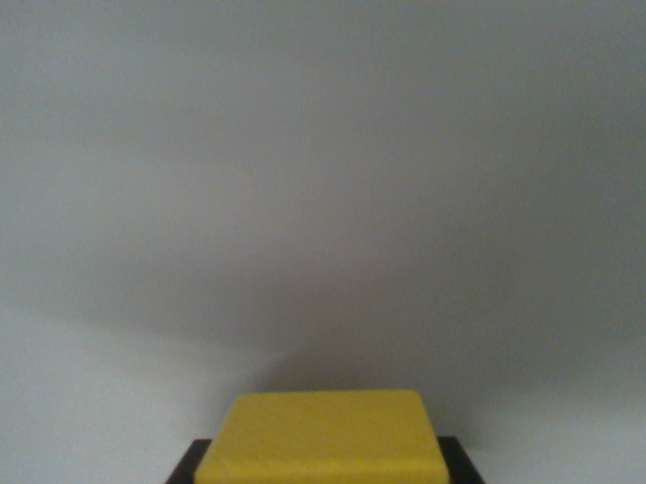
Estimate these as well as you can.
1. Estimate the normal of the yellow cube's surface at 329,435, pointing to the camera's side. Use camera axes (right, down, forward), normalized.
[-0.04, -0.98, -0.20]
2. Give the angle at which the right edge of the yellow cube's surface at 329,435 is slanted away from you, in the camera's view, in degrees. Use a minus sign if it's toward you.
-4
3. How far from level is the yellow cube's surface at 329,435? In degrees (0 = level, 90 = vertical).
82°
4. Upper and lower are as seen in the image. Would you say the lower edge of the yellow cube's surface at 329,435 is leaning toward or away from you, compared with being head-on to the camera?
toward me
